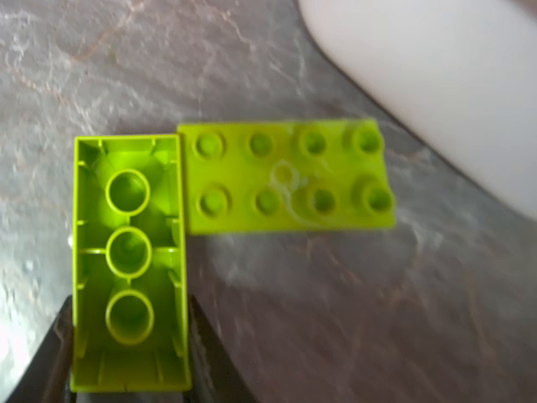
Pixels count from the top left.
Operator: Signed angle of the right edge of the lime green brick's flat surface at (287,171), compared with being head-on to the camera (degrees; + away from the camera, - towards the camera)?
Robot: 27
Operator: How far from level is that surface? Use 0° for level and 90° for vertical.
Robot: 2 deg
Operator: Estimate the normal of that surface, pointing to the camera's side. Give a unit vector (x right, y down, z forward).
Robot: (0.40, -0.05, -0.91)
